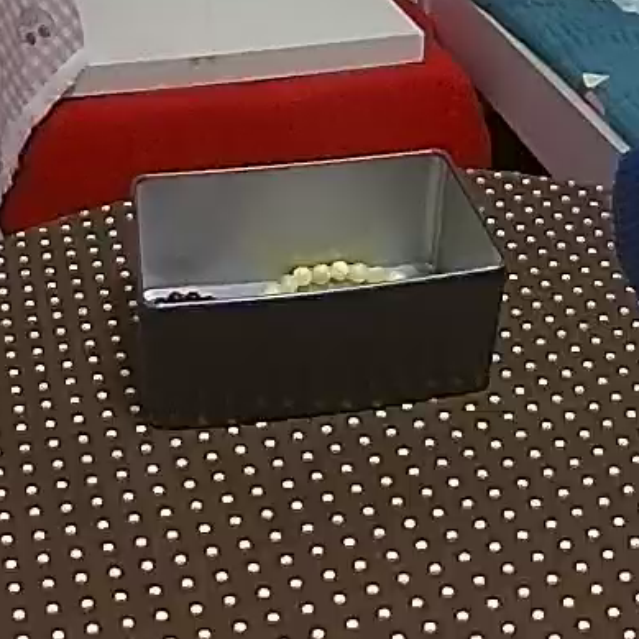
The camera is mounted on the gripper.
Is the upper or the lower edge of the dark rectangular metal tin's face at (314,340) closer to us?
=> the upper edge
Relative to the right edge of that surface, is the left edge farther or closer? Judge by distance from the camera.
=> closer
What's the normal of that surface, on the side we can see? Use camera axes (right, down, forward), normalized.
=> x=0.20, y=0.63, z=-0.75
